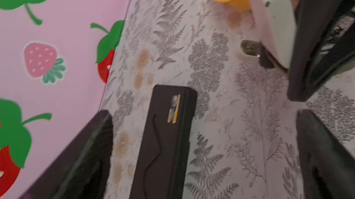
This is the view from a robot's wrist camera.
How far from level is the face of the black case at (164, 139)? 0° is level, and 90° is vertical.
1°.

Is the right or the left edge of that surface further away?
Left.

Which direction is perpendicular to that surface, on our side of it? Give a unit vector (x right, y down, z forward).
x=-0.71, y=-0.16, z=-0.68

